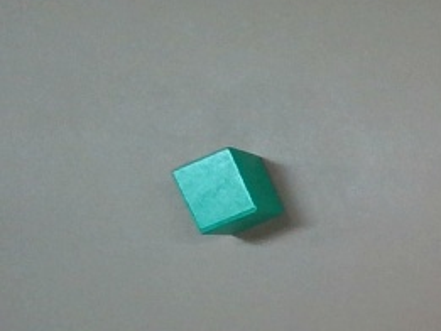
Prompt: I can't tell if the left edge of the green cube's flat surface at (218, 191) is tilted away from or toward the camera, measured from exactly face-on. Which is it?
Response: away

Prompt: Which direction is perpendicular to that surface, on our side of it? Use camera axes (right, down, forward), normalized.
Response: x=-0.47, y=-0.09, z=-0.88

